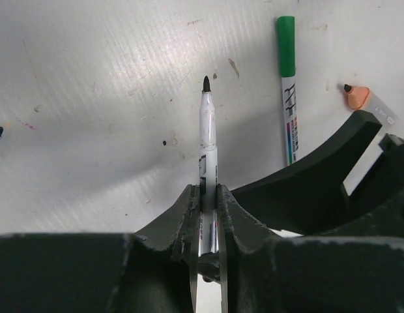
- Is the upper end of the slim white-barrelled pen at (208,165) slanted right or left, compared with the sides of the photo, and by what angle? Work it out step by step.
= Ends: upper (206,76); lower (209,255)
Result: left by 1 degree
